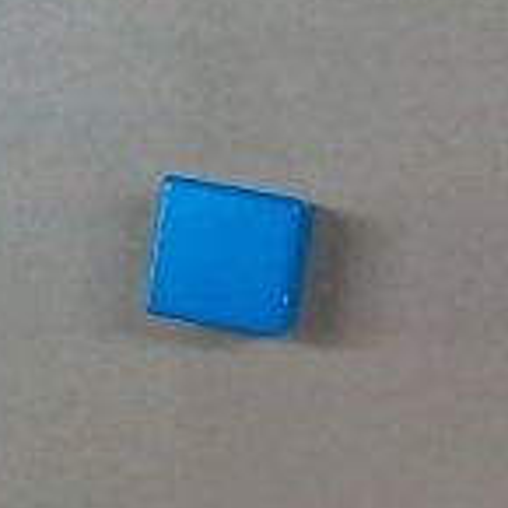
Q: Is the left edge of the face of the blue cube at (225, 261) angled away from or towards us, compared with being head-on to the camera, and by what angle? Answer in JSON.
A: {"direction": "away", "degrees": 11}
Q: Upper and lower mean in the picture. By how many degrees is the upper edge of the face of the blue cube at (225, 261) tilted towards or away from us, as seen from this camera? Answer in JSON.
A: {"direction": "towards", "degrees": 2}
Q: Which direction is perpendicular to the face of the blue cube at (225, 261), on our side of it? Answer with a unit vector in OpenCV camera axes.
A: (-0.17, 0.02, -0.98)
